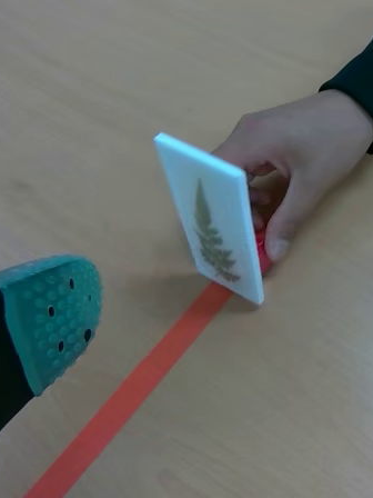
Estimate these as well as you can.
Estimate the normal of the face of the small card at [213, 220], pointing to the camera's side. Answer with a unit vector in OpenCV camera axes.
[-0.64, 0.65, -0.41]
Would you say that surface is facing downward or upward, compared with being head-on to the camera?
down
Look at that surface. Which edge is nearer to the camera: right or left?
right
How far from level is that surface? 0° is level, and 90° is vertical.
78 degrees
